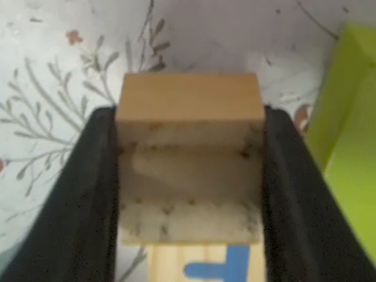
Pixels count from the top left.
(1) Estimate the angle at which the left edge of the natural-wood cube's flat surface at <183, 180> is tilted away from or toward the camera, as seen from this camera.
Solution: 0°
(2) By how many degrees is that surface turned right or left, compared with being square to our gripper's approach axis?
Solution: 0°
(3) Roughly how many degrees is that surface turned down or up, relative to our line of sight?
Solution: Down by 43°
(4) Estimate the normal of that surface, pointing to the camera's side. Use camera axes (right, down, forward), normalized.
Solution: (0.01, 0.64, -0.77)
